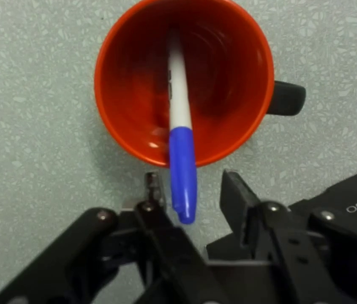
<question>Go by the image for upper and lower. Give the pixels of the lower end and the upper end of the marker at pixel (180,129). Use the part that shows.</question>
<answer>(185,224) and (175,29)</answer>
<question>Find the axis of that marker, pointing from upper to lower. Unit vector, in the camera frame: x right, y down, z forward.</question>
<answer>x=0.04, y=0.85, z=-0.53</answer>
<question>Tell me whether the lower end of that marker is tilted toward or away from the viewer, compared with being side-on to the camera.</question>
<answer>Toward the viewer.</answer>
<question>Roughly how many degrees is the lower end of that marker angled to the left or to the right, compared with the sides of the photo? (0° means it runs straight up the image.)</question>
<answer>3° to the right.</answer>
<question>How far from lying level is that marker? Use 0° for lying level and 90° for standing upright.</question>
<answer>50°.</answer>
